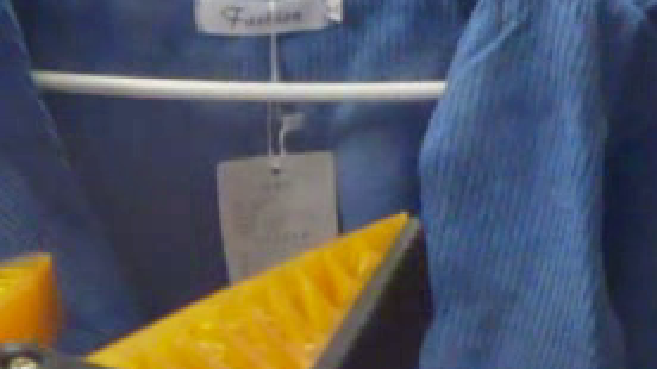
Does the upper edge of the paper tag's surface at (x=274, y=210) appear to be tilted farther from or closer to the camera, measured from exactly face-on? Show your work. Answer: Normal (right, down, forward): [0.14, 0.38, -0.92]
Result: closer to the camera
